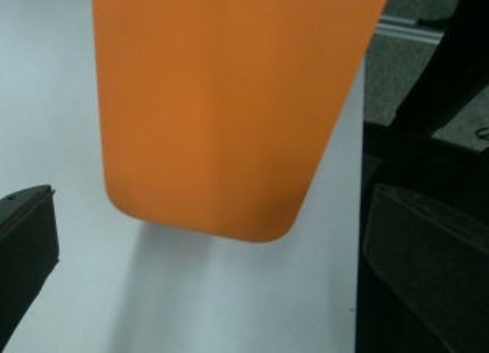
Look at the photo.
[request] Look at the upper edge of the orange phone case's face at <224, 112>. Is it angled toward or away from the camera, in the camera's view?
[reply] Toward.
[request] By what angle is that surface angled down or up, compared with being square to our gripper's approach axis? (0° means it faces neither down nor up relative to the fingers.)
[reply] 20° down.
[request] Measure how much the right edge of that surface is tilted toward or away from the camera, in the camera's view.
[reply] 5° toward.
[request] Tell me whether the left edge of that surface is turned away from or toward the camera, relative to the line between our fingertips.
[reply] Away.
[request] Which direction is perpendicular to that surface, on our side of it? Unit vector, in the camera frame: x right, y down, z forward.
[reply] x=-0.03, y=0.59, z=-0.81
